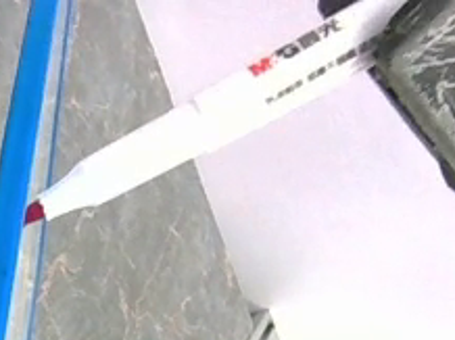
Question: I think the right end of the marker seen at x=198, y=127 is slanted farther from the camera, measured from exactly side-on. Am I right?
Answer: yes

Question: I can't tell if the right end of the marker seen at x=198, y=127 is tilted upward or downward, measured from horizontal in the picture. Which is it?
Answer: upward

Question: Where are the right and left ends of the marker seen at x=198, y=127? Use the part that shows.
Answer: x=409, y=13 and x=24, y=220

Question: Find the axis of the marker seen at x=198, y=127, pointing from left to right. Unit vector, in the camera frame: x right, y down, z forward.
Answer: [0.89, -0.41, 0.18]

